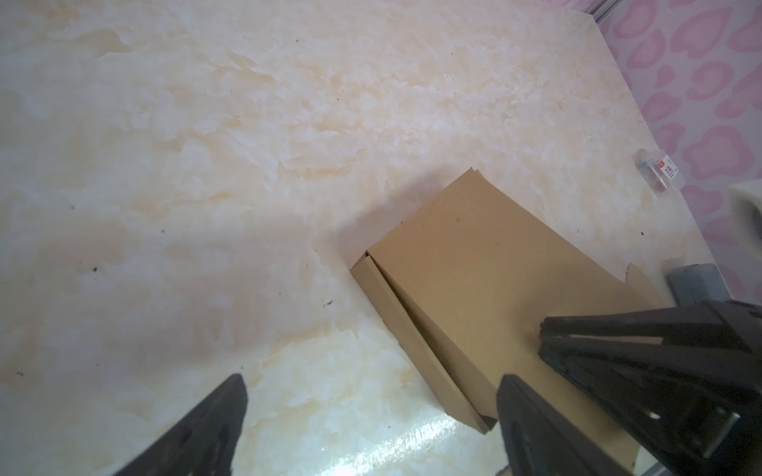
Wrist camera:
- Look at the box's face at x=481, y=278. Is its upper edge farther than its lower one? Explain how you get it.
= Normal (right, down, forward): [0.12, -0.54, -0.84]
Result: yes
